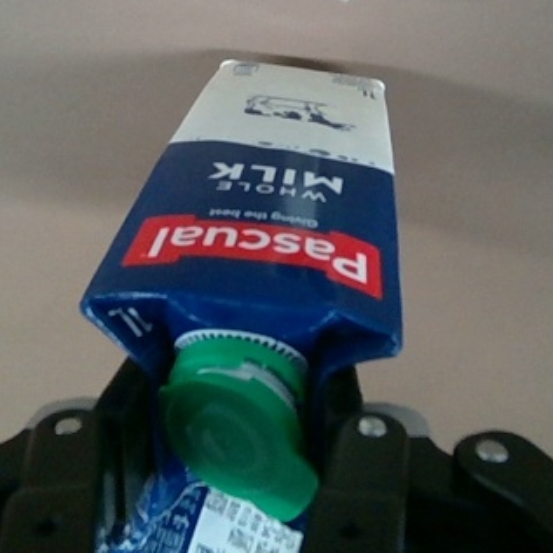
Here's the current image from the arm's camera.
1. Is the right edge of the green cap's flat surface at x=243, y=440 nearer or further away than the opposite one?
Nearer
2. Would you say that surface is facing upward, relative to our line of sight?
No
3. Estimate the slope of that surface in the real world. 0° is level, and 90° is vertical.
16 degrees
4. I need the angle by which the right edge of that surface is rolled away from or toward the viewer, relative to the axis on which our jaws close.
Toward the viewer by 18 degrees
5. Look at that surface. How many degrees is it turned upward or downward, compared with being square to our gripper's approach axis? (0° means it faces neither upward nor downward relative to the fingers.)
Downward by 13 degrees
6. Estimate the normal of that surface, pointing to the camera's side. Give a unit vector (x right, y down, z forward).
x=-0.32, y=0.47, z=-0.82
